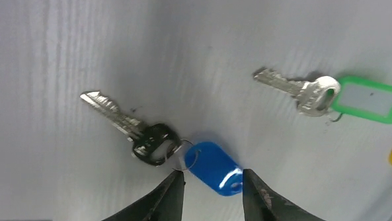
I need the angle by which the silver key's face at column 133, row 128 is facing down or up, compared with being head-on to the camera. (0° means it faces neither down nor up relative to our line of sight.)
down by 25 degrees
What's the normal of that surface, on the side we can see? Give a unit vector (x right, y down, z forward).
(0.17, 0.37, -0.92)
